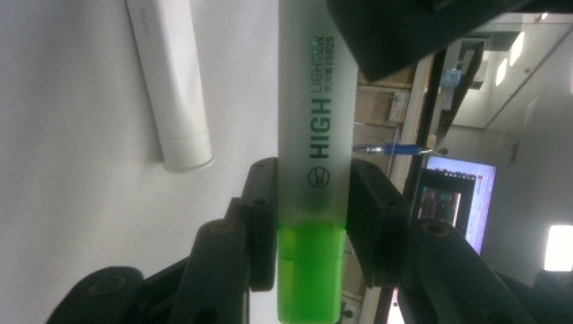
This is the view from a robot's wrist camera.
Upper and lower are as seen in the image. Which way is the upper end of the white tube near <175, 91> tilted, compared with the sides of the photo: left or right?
left
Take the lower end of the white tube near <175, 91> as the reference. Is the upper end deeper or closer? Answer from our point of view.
closer
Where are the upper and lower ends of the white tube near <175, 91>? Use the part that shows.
<159, 0> and <188, 170>
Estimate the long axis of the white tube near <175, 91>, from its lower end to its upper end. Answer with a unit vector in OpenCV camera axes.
[-0.03, -0.92, -0.38]
